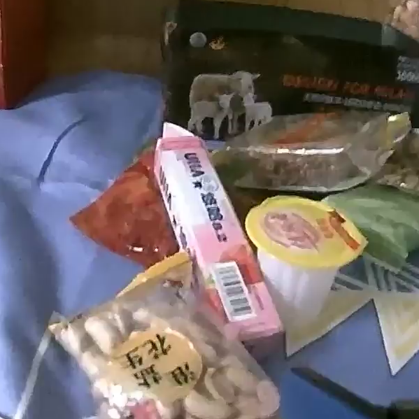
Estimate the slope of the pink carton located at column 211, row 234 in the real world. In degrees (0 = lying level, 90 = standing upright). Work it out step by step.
Ends: upper column 160, row 126; lower column 260, row 344
Axis, lower to upper (right, down, forward): x=-0.30, y=-0.62, z=0.72
Up: x=0.08, y=-0.83, z=-0.55
Result: 5°.

